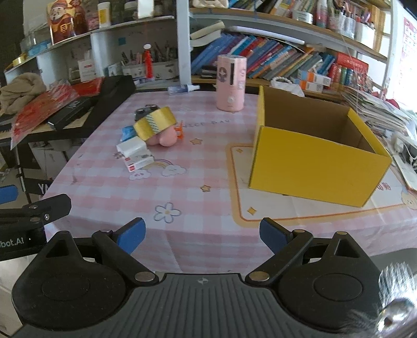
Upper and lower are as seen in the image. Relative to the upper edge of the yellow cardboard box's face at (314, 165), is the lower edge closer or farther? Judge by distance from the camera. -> farther
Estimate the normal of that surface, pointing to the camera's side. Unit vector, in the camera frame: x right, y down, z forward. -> x=-0.24, y=0.64, z=-0.73
